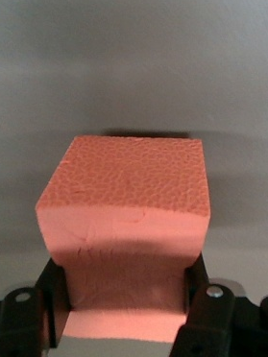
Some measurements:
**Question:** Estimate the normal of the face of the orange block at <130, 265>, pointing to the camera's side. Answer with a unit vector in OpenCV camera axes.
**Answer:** [-0.06, 0.59, -0.81]

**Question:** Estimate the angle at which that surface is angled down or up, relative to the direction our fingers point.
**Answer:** 21° down

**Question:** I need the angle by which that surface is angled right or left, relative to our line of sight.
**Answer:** 5° left

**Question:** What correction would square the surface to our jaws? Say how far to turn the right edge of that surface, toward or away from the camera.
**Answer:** turn it 2° away from the camera

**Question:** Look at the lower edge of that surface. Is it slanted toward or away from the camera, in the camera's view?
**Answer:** away

